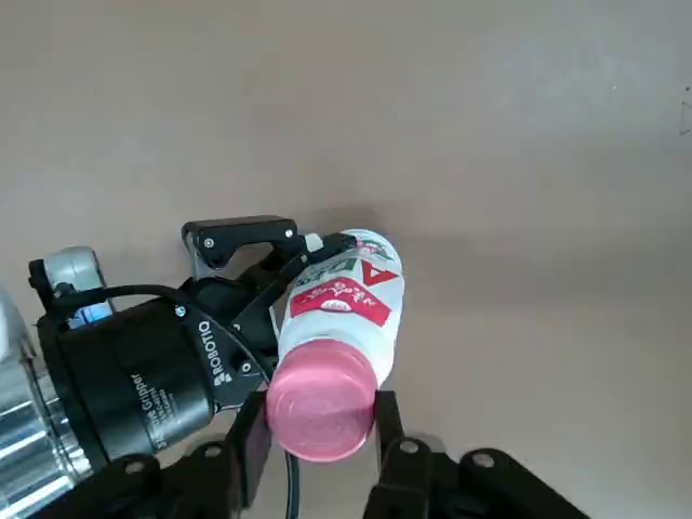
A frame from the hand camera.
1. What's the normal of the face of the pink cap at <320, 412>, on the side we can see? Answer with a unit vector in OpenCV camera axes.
x=-0.02, y=0.08, z=-1.00
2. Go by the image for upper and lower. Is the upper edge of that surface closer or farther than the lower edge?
Closer.
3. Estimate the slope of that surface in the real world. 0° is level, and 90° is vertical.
9 deg.
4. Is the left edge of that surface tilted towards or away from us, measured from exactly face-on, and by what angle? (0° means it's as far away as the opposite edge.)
5 deg away from us.
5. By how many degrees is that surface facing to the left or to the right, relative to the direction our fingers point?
1 deg to the left.
